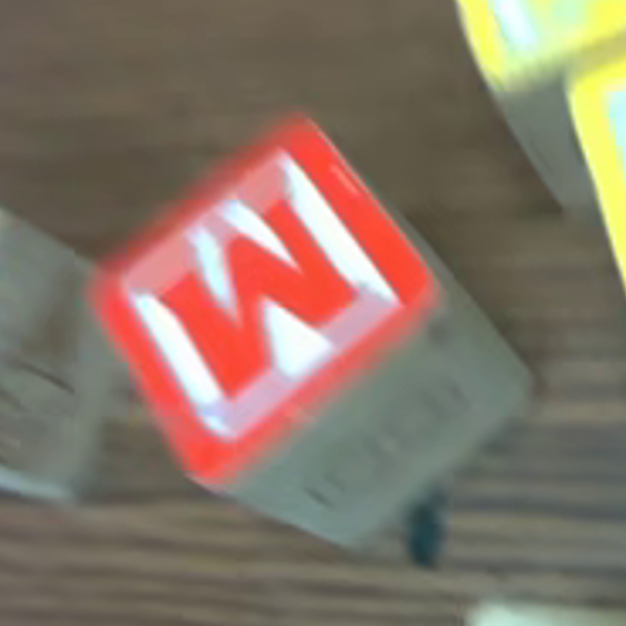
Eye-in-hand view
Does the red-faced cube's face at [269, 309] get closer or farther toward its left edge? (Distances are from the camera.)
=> farther
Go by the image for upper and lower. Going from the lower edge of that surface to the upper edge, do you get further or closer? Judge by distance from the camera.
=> further
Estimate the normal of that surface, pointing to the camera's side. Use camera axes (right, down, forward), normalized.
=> (-0.48, -0.37, -0.80)
